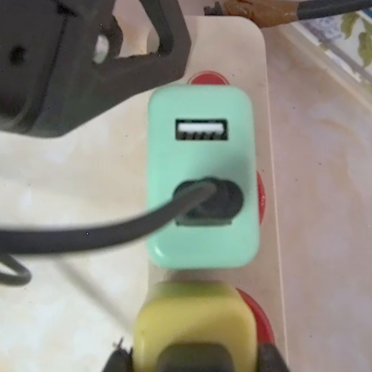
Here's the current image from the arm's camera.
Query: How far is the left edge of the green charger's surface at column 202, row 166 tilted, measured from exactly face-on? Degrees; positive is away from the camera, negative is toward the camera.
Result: -6
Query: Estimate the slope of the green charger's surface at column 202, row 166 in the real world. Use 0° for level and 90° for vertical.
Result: 5 deg.
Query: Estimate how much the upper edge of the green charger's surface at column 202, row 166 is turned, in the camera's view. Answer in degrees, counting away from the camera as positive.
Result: 6
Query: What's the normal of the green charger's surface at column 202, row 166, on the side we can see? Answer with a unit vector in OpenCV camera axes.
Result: x=0.06, y=-0.07, z=-1.00
